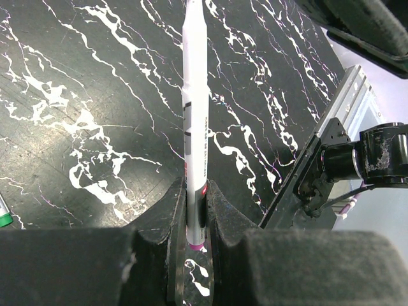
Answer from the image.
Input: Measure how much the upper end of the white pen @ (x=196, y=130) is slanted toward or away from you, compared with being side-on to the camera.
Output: Toward me by 35°.
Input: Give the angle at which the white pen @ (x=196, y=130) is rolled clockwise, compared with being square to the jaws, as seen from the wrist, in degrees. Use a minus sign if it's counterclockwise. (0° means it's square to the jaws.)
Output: 0
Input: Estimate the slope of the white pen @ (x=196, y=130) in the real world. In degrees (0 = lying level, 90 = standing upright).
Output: 35°.
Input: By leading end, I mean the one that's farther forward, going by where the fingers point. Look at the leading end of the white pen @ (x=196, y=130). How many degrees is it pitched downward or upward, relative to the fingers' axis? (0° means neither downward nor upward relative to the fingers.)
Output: Upward by 73°.
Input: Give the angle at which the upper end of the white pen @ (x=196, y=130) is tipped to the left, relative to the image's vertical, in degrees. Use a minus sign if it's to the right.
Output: 0
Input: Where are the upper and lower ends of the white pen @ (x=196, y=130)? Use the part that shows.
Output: (x=195, y=0) and (x=196, y=249)
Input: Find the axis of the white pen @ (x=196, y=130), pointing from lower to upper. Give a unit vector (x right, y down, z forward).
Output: (0.01, -0.84, -0.54)
